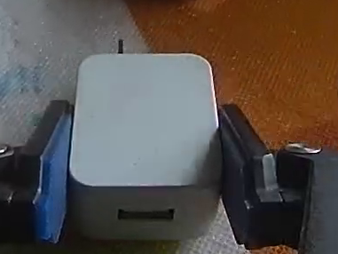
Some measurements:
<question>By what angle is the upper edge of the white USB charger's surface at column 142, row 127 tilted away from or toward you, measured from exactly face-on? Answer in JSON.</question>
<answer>{"direction": "away", "degrees": 42}</answer>
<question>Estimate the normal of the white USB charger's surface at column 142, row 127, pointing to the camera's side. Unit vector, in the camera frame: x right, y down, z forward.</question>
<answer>[0.01, -0.67, -0.75]</answer>
